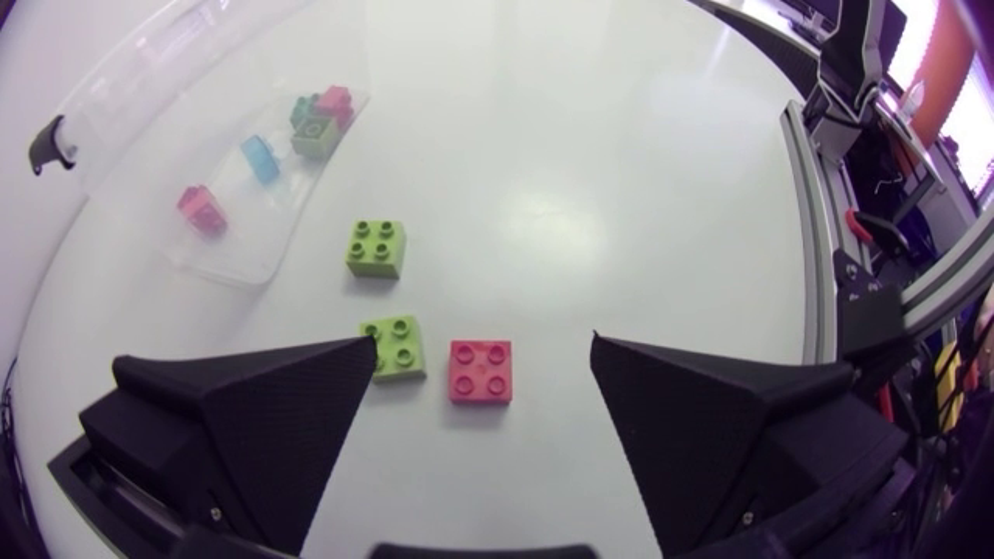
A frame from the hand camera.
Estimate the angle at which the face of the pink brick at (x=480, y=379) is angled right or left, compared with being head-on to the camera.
left by 2 deg
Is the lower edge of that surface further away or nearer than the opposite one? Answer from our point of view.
nearer
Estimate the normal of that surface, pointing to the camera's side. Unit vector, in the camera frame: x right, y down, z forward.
[0.01, -0.43, -0.90]
